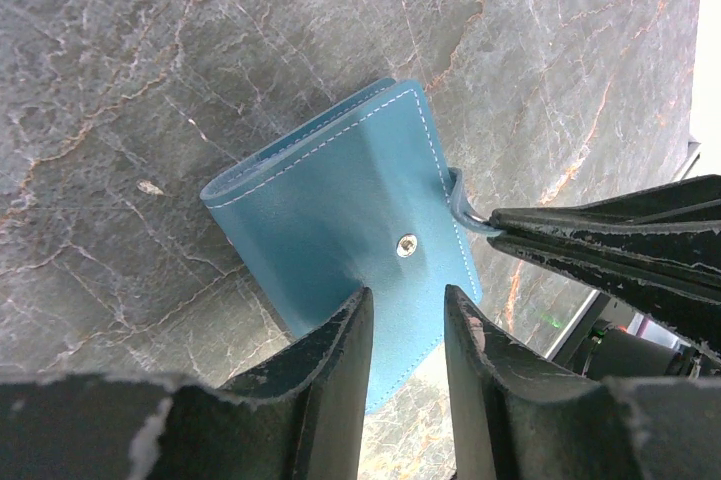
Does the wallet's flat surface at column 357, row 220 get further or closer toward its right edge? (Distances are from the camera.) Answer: Further
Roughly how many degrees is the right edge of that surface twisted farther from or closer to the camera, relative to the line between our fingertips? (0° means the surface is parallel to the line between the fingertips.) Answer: 39° farther
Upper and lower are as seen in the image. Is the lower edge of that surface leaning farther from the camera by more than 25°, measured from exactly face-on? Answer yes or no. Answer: No
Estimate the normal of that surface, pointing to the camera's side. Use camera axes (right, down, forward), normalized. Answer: x=0.54, y=0.27, z=-0.80
